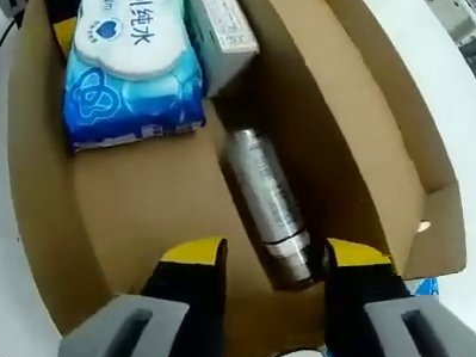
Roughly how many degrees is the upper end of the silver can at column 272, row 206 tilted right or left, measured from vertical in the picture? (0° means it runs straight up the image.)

24 degrees left

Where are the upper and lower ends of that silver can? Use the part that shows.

column 240, row 130 and column 306, row 280

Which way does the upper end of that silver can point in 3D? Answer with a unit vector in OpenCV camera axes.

x=-0.37, y=-0.92, z=0.09

